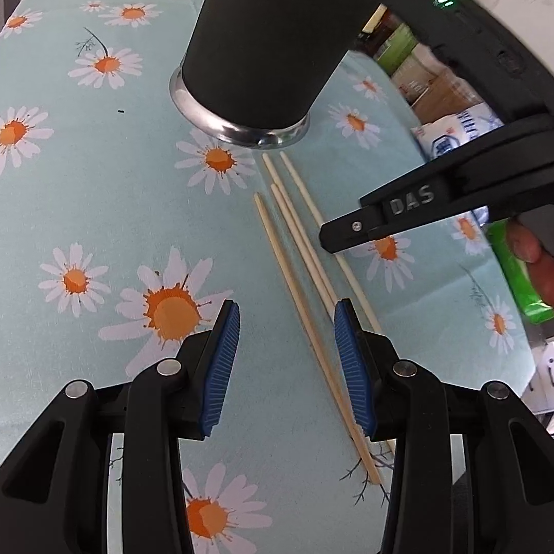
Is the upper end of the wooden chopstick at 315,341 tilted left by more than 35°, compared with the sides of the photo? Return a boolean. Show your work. Ends: upper 255,193; lower 377,485
Result: false
